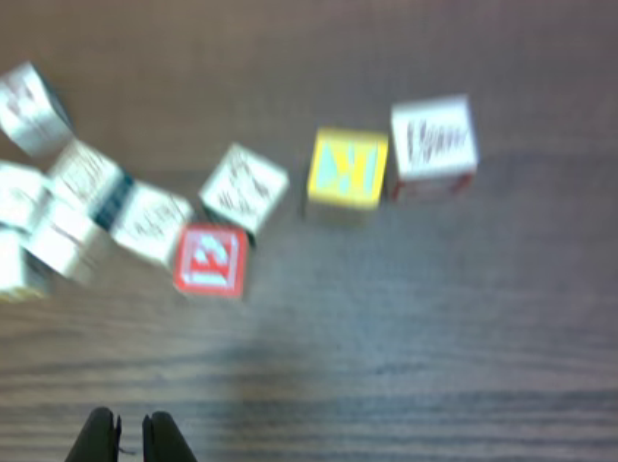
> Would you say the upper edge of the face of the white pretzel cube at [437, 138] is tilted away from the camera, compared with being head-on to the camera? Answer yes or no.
Yes
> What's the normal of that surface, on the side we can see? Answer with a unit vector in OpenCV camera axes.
x=0.04, y=-0.27, z=-0.96
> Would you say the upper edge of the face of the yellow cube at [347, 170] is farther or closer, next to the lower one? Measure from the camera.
Farther
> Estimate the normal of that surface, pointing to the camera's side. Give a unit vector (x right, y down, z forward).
x=0.04, y=-0.28, z=-0.96
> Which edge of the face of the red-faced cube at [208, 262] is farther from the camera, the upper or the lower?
Upper
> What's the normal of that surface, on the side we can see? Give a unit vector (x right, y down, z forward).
x=0.04, y=-0.30, z=-0.95
